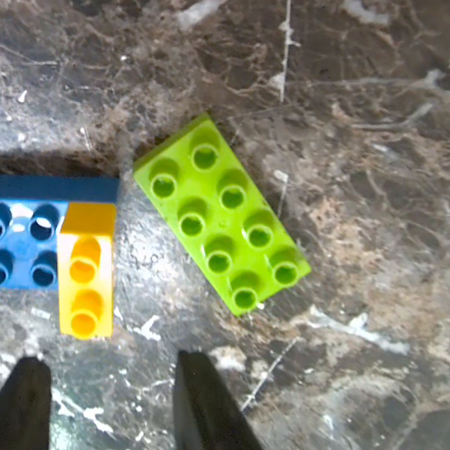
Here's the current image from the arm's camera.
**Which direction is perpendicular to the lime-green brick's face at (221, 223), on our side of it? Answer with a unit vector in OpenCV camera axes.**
[0.16, 0.46, -0.87]

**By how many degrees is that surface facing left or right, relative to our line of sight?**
10 deg right

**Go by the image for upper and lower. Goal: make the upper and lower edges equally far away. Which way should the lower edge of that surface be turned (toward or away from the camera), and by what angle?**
turn it 28 deg toward the camera

